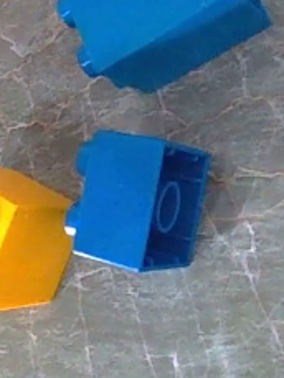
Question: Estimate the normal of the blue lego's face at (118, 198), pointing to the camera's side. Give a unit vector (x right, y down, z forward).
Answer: [-0.41, -0.04, -0.91]

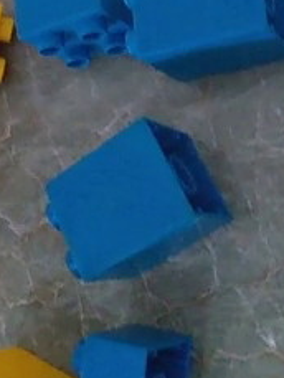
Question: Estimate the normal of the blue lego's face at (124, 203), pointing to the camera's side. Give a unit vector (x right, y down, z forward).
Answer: [-0.44, -0.08, -0.89]

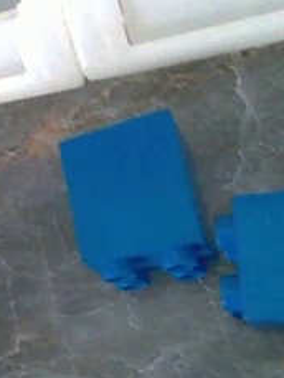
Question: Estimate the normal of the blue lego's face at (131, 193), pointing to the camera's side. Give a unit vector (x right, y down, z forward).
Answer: [-0.22, -0.26, -0.94]

